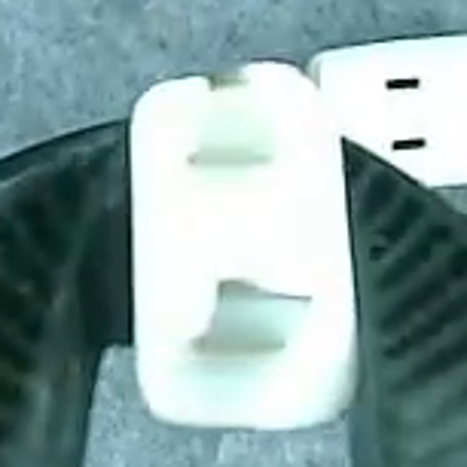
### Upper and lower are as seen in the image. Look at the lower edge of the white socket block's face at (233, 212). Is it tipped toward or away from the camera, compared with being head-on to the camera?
toward

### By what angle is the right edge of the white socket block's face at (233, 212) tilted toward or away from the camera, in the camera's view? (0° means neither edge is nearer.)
8 degrees toward

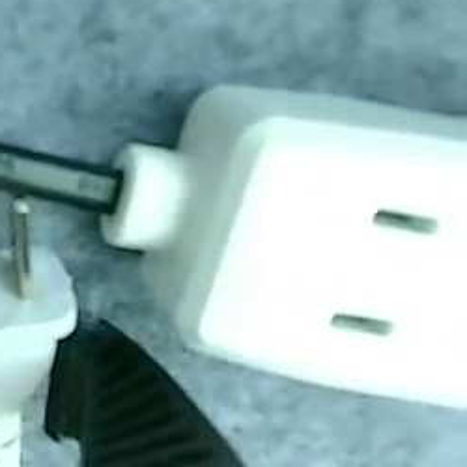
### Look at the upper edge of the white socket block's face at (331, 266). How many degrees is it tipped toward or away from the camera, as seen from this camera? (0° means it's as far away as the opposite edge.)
33 degrees toward

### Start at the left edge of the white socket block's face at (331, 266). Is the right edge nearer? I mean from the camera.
nope

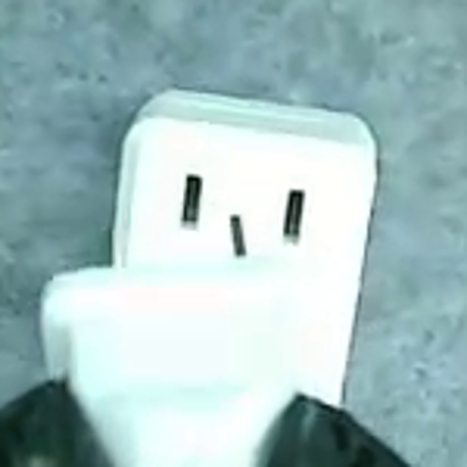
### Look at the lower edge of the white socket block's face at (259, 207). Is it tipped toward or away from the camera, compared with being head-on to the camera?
away

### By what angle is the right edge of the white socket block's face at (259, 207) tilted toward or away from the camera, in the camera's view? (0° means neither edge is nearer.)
0 degrees

